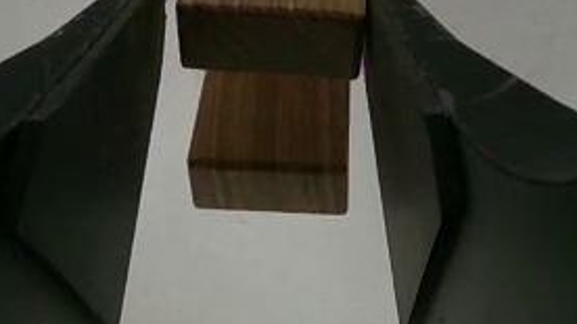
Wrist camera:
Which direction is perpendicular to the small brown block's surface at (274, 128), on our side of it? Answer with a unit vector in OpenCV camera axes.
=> [-0.06, -0.42, -0.91]
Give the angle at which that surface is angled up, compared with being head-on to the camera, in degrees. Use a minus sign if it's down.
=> 27
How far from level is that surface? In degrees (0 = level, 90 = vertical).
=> 78 degrees
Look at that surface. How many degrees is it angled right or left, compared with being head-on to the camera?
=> left by 5 degrees
